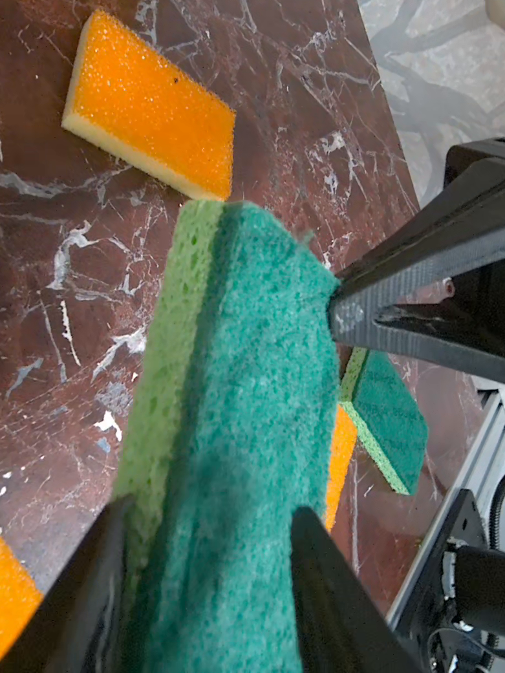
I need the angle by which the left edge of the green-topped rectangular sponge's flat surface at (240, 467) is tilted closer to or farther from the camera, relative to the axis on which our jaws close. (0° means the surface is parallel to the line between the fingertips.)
closer by 43 degrees
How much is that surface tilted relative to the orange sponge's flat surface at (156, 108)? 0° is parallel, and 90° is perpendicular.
4 degrees
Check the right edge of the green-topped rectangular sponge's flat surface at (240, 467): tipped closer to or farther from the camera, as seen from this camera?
farther
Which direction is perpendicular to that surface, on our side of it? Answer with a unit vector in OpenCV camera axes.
x=0.76, y=-0.04, z=-0.64
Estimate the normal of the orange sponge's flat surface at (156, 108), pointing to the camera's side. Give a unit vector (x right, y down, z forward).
x=0.72, y=-0.08, z=-0.68
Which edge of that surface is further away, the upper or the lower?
upper
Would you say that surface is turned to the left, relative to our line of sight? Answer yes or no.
no
